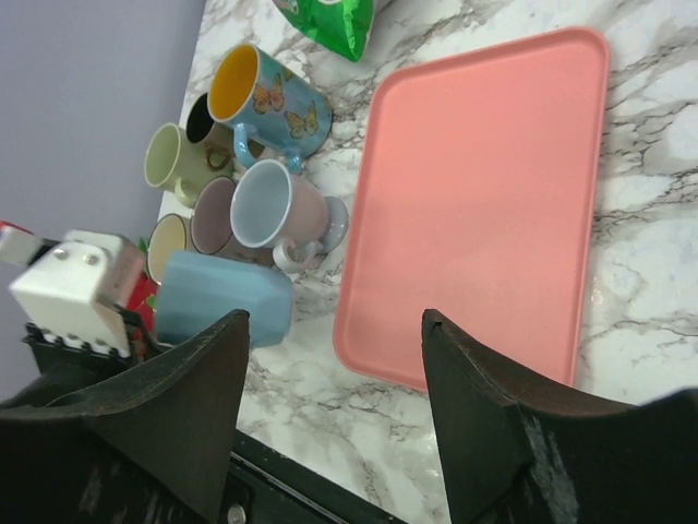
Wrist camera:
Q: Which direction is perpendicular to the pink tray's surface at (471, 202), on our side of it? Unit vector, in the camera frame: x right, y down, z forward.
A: x=-0.62, y=-0.17, z=-0.77
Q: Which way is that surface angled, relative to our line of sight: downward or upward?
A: Up
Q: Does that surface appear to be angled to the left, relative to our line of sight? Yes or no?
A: Yes
